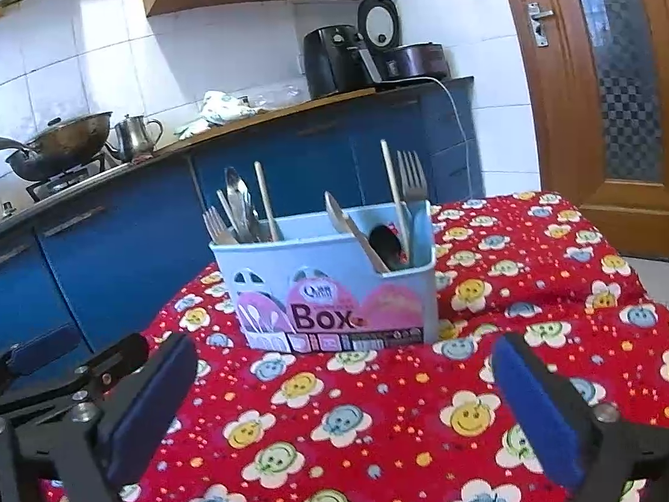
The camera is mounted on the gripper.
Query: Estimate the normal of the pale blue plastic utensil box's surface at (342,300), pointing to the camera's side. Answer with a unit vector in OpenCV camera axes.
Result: [-0.18, 0.42, -0.89]
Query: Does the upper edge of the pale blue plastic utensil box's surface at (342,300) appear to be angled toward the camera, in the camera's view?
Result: Yes
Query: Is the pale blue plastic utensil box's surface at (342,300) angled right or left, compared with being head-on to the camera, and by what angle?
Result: 11 degrees left
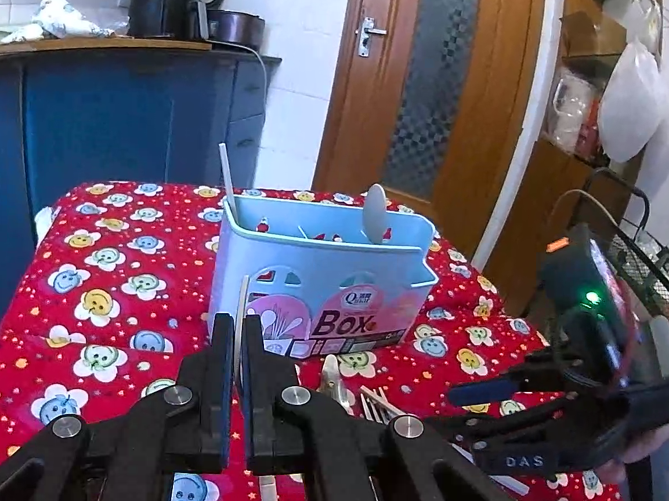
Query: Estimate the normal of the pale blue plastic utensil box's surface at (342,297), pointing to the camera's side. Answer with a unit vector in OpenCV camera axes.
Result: [0.40, 0.52, -0.76]
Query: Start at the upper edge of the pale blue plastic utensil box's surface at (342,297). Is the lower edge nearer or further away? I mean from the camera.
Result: Further away
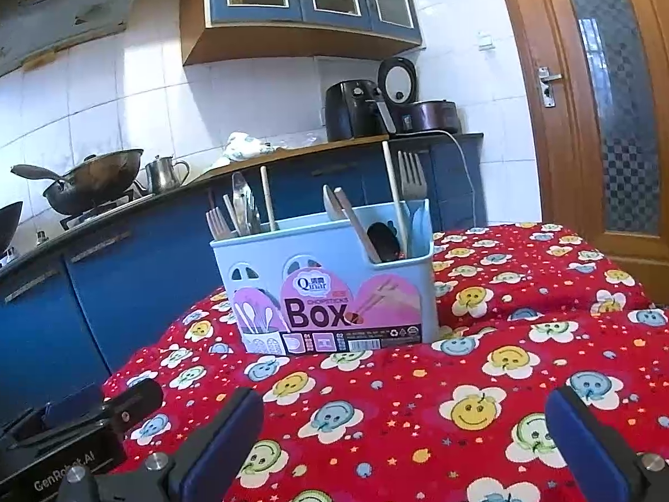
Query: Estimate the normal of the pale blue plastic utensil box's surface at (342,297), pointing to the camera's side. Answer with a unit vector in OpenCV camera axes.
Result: [-0.23, 0.28, -0.93]
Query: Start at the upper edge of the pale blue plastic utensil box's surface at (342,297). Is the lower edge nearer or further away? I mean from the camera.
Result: Further away
